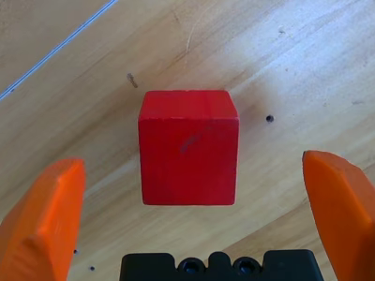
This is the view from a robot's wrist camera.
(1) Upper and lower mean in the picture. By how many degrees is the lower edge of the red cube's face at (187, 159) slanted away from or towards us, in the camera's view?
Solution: Away from us by 25°.
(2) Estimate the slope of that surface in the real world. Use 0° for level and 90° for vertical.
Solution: 1°.
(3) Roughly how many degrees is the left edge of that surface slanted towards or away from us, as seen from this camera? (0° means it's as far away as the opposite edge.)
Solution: Towards us by 3°.
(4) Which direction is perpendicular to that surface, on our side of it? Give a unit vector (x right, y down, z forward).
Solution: x=0.04, y=0.38, z=-0.92
